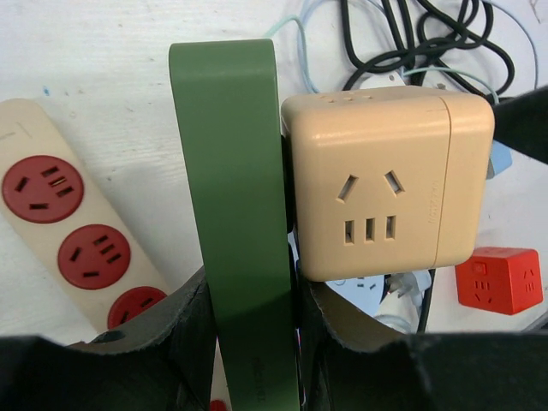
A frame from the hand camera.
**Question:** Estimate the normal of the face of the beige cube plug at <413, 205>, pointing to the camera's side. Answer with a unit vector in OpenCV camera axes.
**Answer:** (0.04, 0.39, -0.92)

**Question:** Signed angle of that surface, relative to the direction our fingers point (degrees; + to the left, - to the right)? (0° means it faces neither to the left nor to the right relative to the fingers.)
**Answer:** -3

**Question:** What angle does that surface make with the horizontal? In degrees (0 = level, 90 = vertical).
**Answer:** 36°.

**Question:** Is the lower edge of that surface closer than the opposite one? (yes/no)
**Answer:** No.

